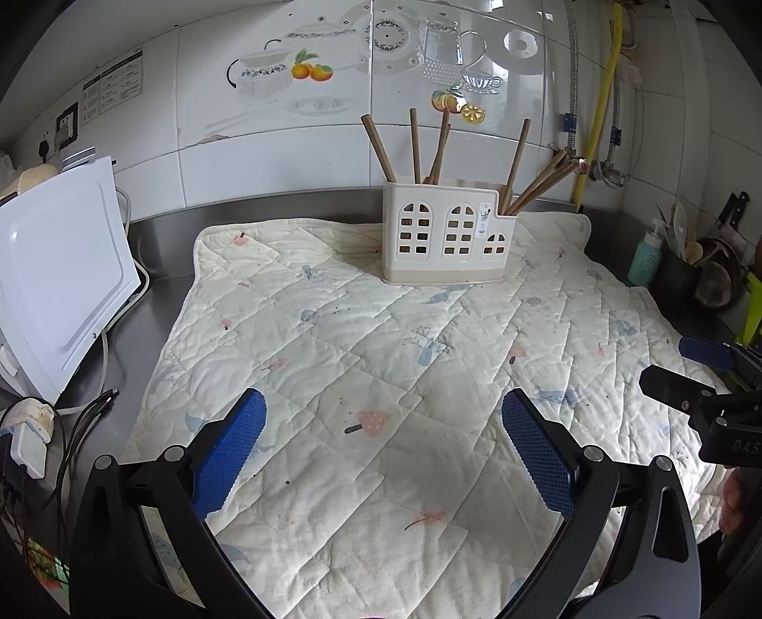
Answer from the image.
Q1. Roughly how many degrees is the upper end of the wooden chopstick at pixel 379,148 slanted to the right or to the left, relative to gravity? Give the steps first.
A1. Ends: upper 364,114; lower 393,183
Axis, lower to upper (right, down, forward): x=-0.34, y=-0.55, z=-0.76
Up: x=0.02, y=-0.82, z=-0.57
Result: 22 degrees to the left

